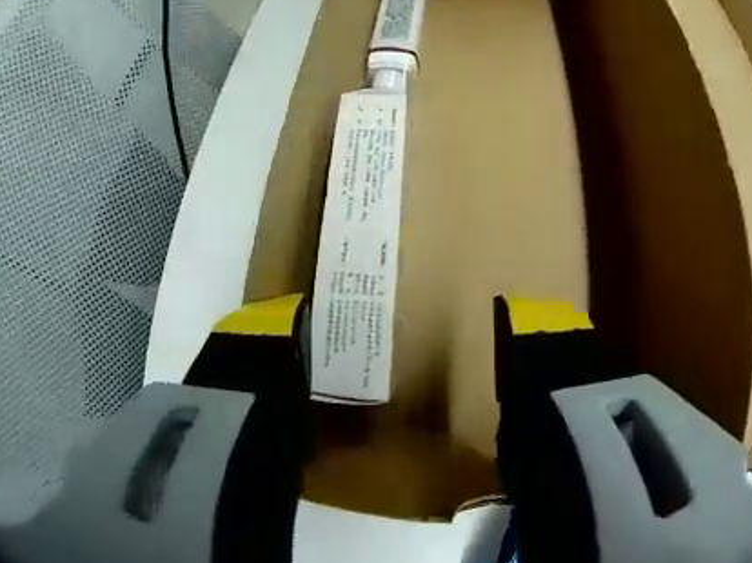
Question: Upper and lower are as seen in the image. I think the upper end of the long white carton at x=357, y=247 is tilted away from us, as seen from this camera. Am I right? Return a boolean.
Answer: true

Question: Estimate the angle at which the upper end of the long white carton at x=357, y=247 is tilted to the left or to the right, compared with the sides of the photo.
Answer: to the right by 4°

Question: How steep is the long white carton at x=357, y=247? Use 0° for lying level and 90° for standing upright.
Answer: 0°

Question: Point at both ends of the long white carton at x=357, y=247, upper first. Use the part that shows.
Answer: x=372, y=90 and x=347, y=403

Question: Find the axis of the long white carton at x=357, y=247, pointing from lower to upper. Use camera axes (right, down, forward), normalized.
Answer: (0.06, -0.99, 0.13)

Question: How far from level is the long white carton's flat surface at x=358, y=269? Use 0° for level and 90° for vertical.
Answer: 4°

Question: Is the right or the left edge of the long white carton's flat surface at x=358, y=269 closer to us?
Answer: the right edge

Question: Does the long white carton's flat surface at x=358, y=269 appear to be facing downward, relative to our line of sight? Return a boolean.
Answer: false

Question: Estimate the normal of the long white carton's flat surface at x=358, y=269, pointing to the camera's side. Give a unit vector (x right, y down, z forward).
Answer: (-0.12, -0.14, -0.98)

